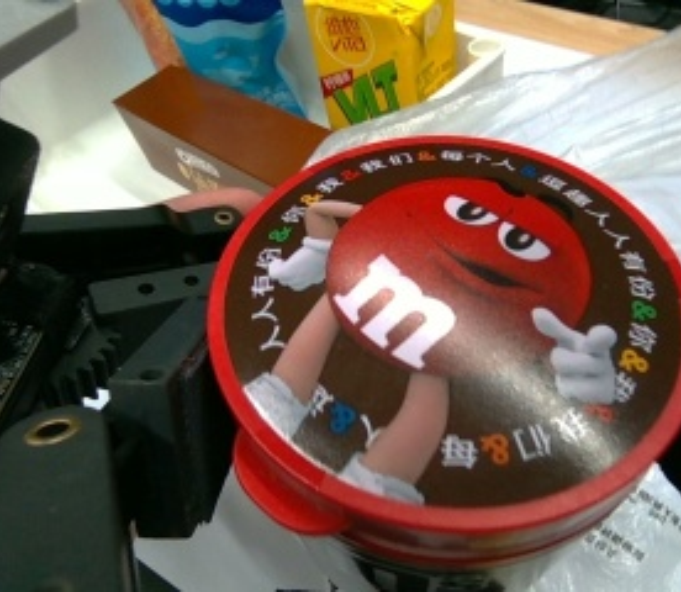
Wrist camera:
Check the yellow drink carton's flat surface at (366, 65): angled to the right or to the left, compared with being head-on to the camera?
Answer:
left
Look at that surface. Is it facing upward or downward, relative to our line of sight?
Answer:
down
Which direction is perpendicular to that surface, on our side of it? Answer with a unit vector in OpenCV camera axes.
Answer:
(-0.61, 0.67, -0.43)
